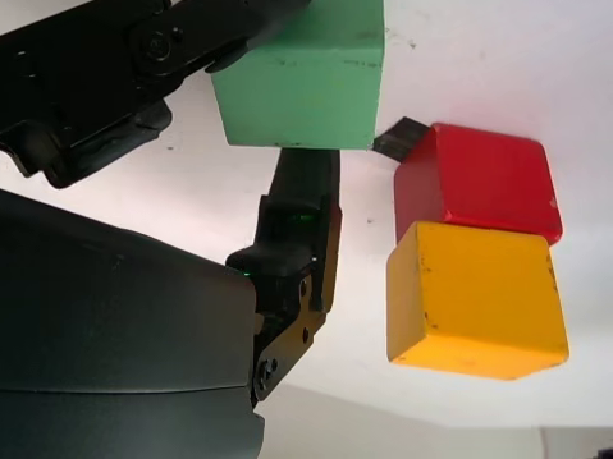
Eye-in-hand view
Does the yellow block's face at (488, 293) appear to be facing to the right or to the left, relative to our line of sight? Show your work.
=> Normal (right, down, forward): (0.14, -0.40, -0.90)
Result: right
